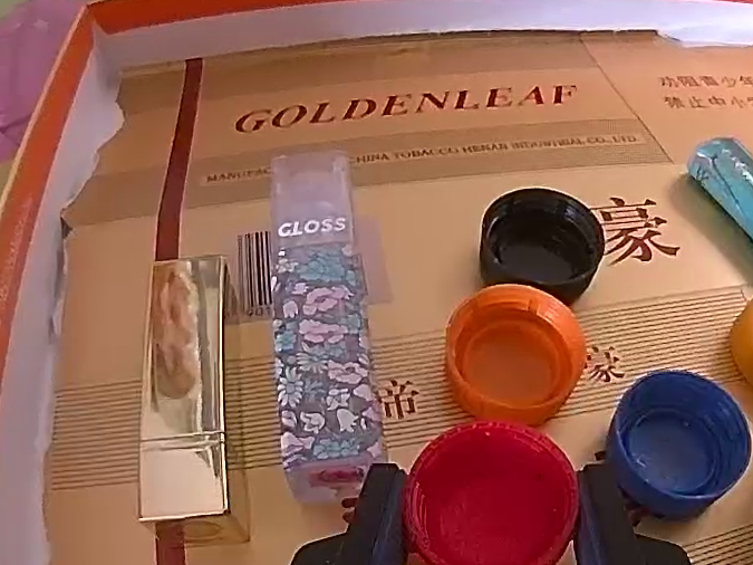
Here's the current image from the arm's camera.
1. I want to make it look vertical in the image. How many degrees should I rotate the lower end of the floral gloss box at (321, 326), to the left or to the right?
turn it 5 degrees left
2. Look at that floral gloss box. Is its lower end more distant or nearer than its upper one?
nearer
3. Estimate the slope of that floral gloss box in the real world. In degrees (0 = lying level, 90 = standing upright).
5 degrees
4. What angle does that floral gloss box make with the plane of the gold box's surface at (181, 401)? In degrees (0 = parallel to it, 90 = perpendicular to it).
1 degree
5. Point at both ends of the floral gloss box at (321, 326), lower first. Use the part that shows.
(340, 501) and (310, 150)
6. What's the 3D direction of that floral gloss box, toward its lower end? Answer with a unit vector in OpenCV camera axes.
x=0.11, y=0.81, z=-0.58
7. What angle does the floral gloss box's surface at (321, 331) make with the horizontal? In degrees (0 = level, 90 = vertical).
5 degrees
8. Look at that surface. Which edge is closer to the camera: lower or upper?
lower
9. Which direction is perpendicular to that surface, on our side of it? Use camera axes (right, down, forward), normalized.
x=-0.01, y=-0.58, z=-0.81
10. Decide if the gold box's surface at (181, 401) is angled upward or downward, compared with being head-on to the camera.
up
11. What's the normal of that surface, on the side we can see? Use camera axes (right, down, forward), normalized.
x=-0.01, y=-0.60, z=-0.80
